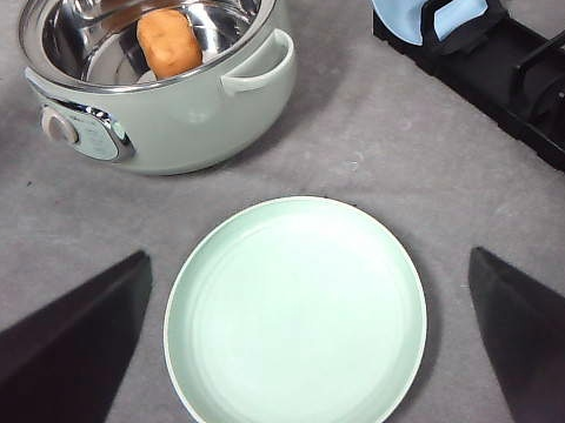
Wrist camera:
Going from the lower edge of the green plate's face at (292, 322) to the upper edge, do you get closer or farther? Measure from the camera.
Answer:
farther
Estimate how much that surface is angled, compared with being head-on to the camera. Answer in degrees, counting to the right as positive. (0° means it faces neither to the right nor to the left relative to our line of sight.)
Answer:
-7
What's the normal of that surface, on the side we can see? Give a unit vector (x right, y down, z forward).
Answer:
(-0.13, -0.48, -0.87)
